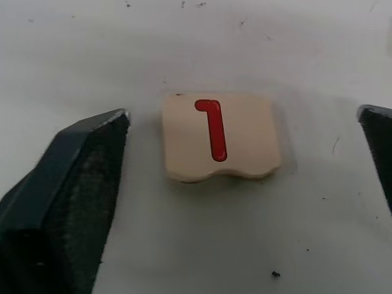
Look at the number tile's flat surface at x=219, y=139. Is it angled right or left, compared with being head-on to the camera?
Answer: Right
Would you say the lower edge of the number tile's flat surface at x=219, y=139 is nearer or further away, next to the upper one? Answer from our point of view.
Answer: Nearer
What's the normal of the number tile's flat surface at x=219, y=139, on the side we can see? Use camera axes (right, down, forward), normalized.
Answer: [0.12, -0.41, -0.90]
